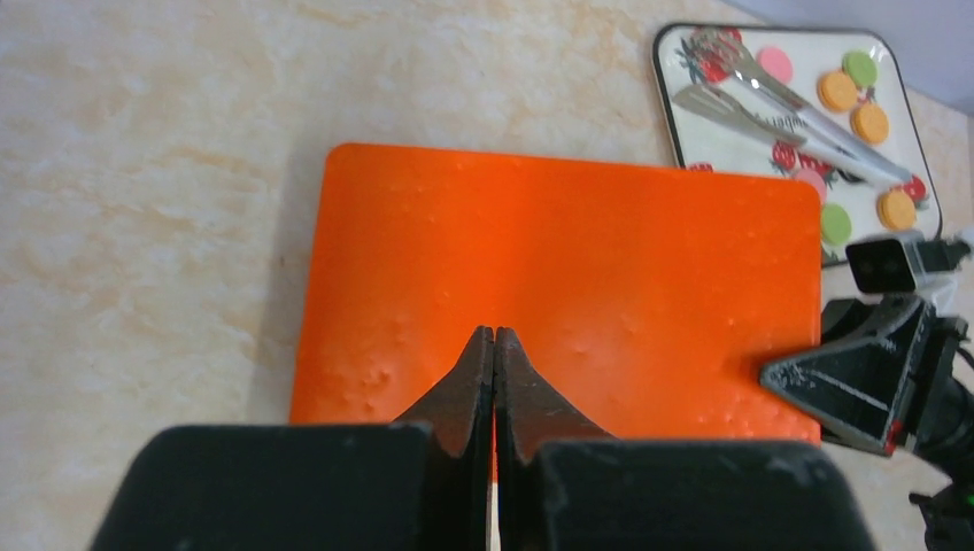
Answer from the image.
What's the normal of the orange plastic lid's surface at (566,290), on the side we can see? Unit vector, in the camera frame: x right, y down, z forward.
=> x=0.05, y=-0.16, z=-0.99
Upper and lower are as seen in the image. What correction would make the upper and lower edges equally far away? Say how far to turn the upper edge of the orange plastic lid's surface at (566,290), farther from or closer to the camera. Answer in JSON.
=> {"turn": "closer", "degrees": 8}
